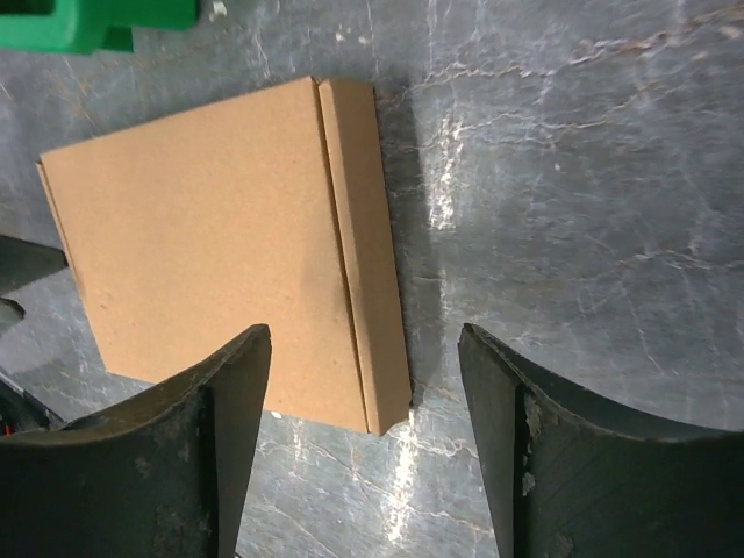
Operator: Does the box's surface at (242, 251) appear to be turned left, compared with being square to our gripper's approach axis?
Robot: Yes
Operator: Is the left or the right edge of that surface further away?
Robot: Left
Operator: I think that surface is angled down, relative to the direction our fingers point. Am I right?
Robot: No
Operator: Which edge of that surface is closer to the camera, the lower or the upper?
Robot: Upper
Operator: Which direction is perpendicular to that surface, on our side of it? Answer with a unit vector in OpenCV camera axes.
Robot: (-0.51, 0.28, -0.81)
